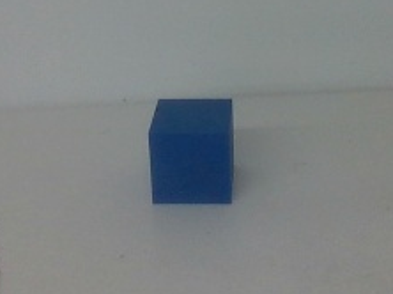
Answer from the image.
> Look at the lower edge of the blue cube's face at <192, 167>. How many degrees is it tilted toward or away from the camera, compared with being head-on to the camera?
35° away from the camera
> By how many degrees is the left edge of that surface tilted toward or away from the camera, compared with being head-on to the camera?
5° away from the camera
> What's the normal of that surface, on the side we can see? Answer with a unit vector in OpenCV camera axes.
x=-0.06, y=0.55, z=-0.83
